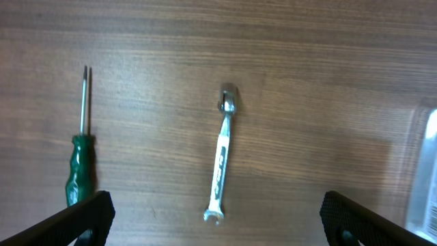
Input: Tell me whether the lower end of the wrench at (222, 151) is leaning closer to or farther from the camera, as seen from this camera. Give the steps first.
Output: Ends: lower (212, 224); upper (231, 83)
Axis, upper to lower (right, down, forward): [-0.12, 0.94, 0.31]
Result: Farther
